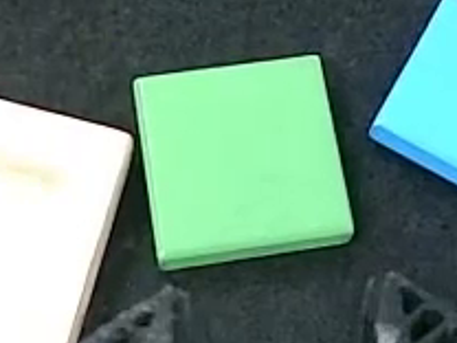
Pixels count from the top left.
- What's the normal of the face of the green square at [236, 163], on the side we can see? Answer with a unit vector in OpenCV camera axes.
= x=0.01, y=-0.32, z=-0.95
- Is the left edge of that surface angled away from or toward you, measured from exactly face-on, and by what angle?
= toward by 1°
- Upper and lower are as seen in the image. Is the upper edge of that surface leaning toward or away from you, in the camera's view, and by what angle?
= away by 19°
